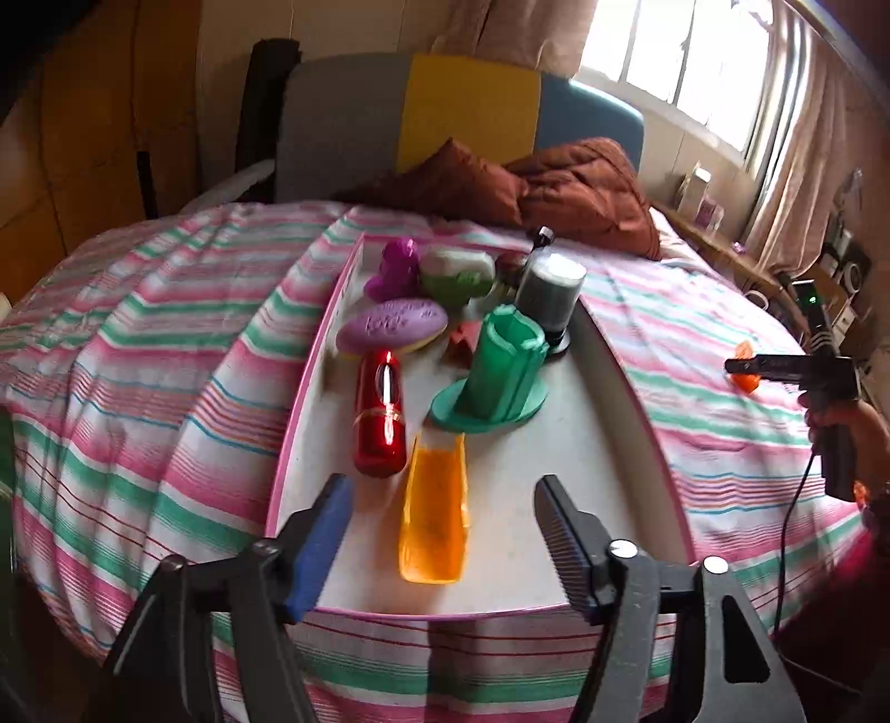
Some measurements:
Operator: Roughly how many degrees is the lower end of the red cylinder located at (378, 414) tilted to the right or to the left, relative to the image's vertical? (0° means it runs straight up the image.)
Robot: 0°.
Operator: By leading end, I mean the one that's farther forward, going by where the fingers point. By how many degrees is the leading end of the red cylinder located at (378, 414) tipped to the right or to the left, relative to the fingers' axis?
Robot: Left by 8°.
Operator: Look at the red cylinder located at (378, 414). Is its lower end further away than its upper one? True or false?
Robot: False.
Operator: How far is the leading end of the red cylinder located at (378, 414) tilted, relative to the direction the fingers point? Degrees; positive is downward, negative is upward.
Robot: -34
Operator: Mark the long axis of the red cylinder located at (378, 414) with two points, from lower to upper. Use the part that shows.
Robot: (379, 478) and (379, 350)
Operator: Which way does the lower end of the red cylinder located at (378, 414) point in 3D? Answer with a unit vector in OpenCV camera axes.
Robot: (0.12, 0.70, -0.71)
